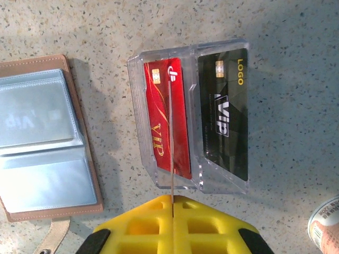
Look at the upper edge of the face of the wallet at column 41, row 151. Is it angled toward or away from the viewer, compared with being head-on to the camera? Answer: toward
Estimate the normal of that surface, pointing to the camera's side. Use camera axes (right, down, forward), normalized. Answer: (0.00, 0.29, -0.96)
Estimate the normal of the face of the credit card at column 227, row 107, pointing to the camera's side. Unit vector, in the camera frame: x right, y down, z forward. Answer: (-0.90, 0.18, -0.38)
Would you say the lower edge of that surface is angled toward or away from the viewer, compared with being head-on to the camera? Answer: away
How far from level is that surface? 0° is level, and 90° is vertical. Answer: 65 degrees
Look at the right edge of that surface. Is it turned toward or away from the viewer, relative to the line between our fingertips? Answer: toward
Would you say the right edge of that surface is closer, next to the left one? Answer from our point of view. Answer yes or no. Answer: yes
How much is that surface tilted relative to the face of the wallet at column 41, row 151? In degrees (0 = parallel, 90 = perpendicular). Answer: 65 degrees
